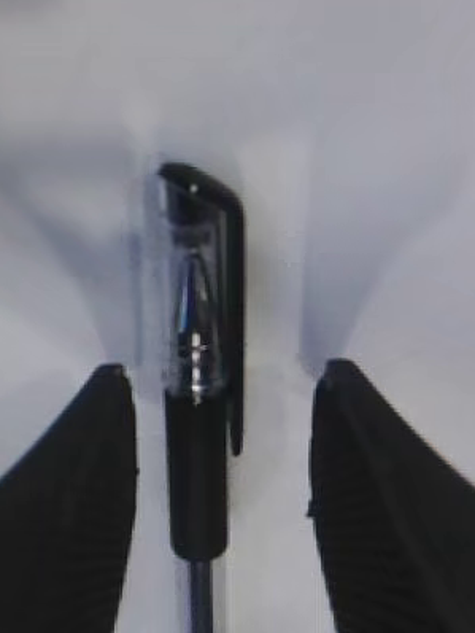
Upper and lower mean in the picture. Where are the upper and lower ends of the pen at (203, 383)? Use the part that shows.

(206, 164) and (200, 632)

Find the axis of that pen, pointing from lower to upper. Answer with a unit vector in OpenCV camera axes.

[0.02, -0.94, -0.34]

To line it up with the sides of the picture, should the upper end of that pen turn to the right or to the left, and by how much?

Turn it 1° to the left

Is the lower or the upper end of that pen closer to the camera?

The upper end

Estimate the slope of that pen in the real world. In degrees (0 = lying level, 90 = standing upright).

5°

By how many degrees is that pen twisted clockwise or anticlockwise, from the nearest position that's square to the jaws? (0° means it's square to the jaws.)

1° clockwise

